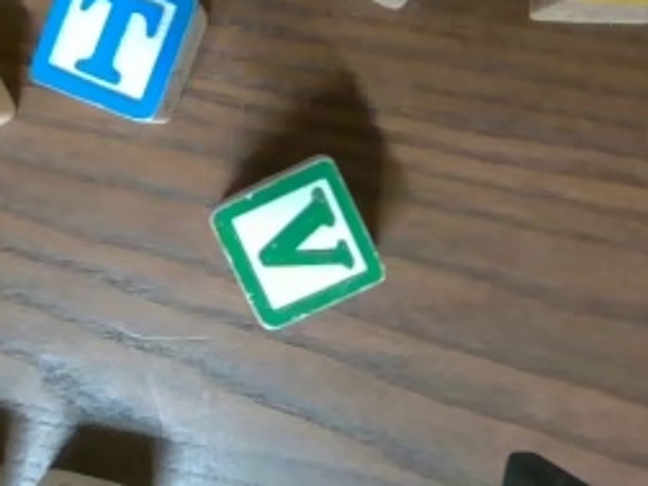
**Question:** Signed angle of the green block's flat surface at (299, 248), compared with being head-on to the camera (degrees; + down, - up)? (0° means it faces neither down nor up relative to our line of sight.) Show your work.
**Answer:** Normal (right, down, forward): (0.05, 0.13, -0.99)
Result: 8

